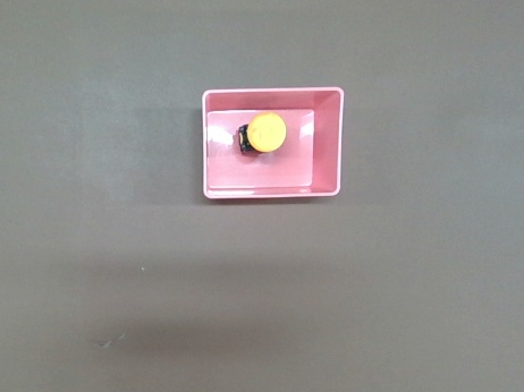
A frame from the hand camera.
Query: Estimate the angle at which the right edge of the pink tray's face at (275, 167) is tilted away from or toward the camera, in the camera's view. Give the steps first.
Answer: Normal (right, down, forward): x=0.20, y=0.04, z=-0.98
Result: away by 13°
